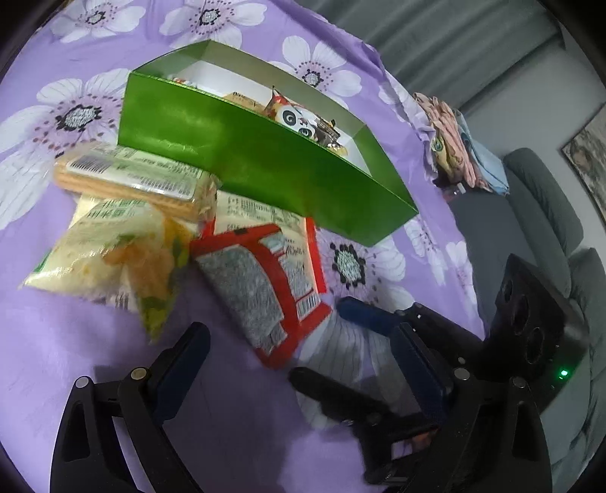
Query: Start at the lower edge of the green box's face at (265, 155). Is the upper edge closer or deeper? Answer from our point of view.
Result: closer
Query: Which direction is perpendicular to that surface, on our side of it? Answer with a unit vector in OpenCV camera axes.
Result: [0.09, 0.82, -0.56]
